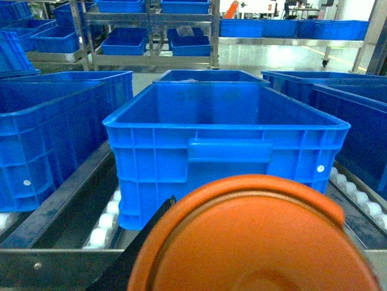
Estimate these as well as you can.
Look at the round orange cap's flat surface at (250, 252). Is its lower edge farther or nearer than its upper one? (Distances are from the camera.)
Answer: Nearer.
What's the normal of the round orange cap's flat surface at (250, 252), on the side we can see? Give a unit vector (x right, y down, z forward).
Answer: [-0.05, -0.56, -0.83]
